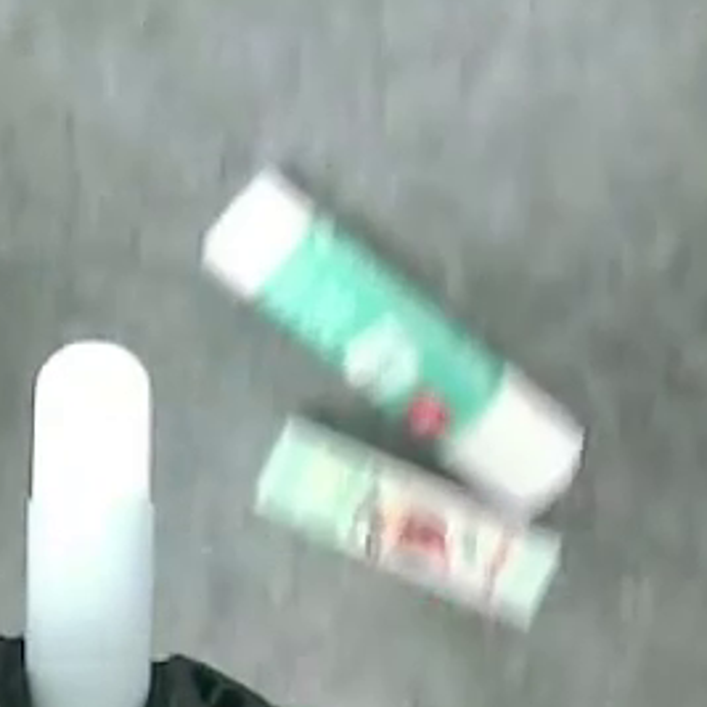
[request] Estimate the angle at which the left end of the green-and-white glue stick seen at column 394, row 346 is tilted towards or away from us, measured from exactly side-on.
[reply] 10° towards
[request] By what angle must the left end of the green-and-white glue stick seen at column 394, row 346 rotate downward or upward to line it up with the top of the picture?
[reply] Turn it 39° down
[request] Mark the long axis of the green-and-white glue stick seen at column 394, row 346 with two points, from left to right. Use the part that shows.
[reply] column 226, row 212 and column 567, row 483
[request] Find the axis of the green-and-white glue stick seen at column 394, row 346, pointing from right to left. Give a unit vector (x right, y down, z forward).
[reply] x=-0.77, y=-0.62, z=-0.15
